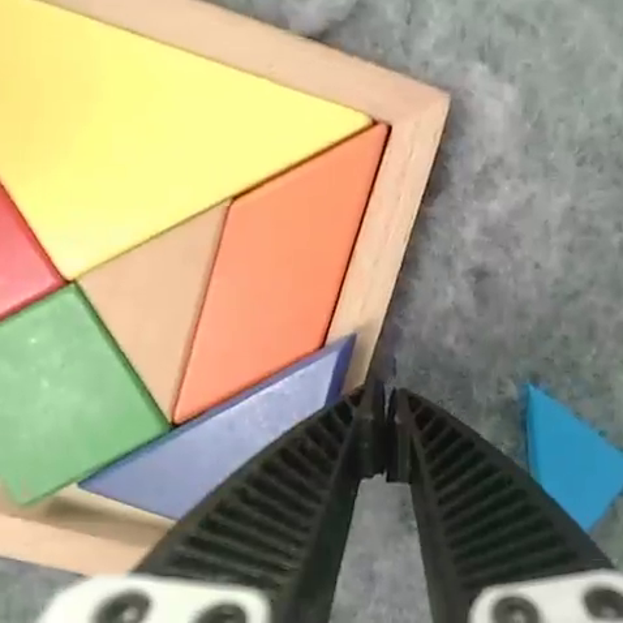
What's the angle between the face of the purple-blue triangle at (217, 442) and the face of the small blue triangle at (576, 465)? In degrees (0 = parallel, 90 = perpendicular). 5°.
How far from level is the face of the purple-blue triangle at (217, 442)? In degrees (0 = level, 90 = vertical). 4°.
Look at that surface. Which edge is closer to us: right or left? Right.
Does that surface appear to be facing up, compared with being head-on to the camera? No.
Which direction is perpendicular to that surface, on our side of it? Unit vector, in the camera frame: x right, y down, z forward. x=-0.09, y=0.24, z=-0.97
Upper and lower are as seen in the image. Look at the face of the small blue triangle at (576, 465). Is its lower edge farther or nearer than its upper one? Farther.
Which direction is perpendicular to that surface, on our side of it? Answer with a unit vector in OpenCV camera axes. x=-0.06, y=0.16, z=-0.99
